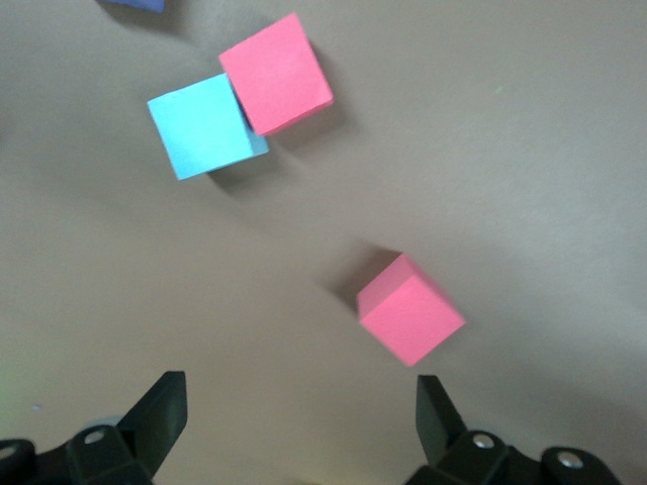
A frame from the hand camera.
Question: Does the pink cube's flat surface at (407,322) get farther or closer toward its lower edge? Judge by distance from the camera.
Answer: farther

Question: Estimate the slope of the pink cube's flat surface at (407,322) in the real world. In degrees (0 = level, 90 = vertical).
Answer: 1 degree

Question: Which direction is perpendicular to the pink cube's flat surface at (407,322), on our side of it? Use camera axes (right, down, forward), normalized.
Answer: x=-0.04, y=0.27, z=-0.96

